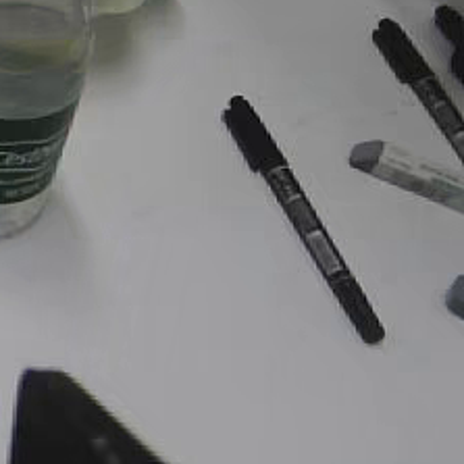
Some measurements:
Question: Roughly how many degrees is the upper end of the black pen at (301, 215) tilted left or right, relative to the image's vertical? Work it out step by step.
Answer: Ends: upper (229, 99); lower (378, 340)
Result: 32° left

